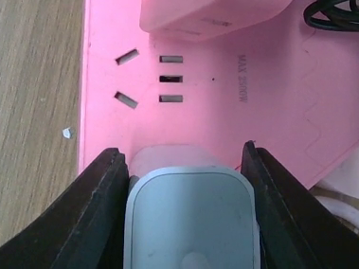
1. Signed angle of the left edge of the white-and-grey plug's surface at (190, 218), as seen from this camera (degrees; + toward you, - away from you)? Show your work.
Normal (right, down, forward): x=0.13, y=-0.02, z=-0.99
Result: 9
